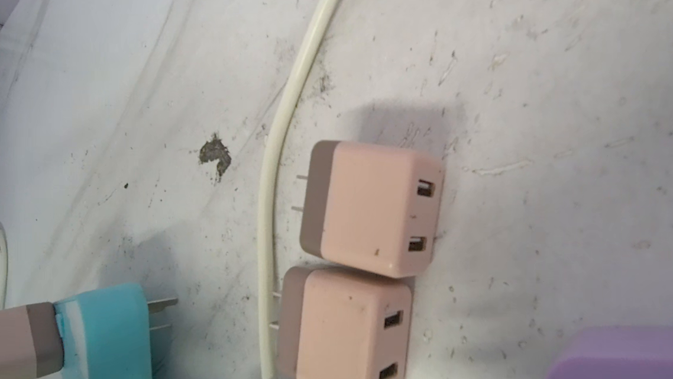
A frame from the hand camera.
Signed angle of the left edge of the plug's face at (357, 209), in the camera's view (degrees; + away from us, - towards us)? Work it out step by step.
Normal (right, down, forward): (-0.64, -0.09, -0.76)
Result: 37
